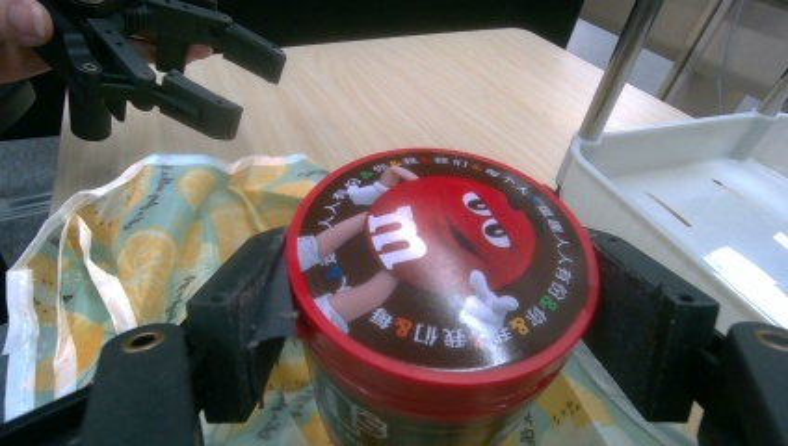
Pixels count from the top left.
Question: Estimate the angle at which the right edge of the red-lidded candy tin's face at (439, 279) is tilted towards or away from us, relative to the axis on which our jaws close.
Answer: 2° away

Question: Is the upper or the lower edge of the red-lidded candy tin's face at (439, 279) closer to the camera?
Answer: Lower

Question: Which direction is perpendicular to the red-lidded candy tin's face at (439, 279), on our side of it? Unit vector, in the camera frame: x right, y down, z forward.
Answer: x=0.05, y=-0.67, z=-0.74

